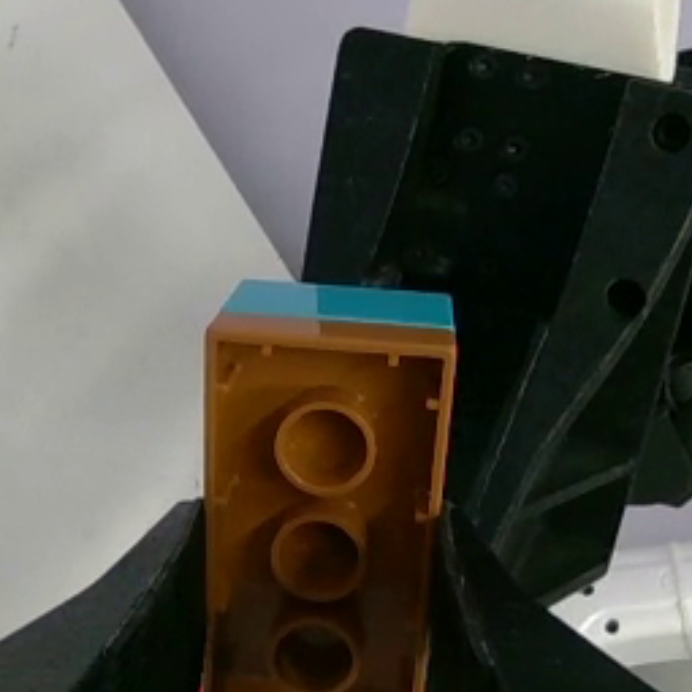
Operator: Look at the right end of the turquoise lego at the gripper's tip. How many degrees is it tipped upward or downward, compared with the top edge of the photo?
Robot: 4 deg down.
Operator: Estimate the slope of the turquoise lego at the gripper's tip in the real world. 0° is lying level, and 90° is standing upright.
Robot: 57 deg.
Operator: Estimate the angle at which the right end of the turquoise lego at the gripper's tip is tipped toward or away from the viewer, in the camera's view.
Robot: 5 deg toward.
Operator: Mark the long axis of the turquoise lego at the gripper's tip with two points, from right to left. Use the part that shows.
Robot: column 453, row 311 and column 224, row 295
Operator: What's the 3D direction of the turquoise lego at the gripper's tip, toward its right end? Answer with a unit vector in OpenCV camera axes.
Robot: (0.99, 0.07, -0.07)
